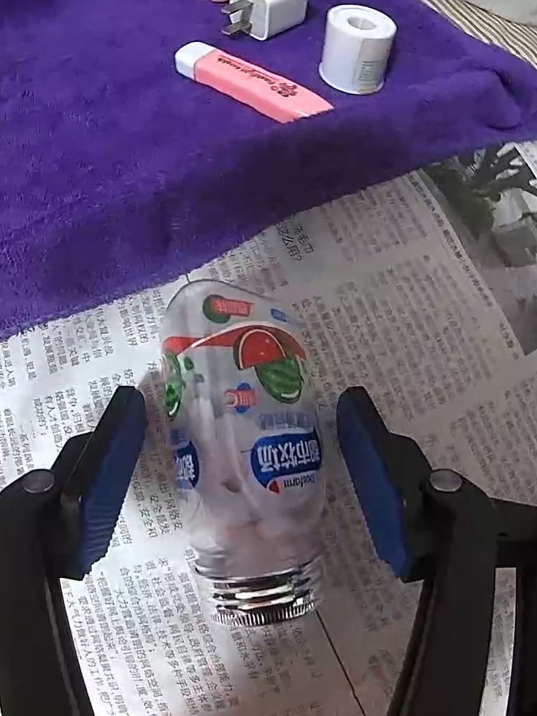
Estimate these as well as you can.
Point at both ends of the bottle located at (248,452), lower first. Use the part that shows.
(270,624) and (228,277)

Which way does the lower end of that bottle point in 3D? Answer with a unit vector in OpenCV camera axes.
(0.13, 0.99, -0.11)

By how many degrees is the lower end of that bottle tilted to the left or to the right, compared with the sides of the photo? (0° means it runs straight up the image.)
To the right by 7 degrees

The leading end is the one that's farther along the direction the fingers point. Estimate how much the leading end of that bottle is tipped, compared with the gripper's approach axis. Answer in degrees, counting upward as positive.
58

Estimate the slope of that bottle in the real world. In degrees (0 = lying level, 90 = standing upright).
6 degrees

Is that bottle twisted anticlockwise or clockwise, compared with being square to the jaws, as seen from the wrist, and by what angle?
Anticlockwise by 8 degrees

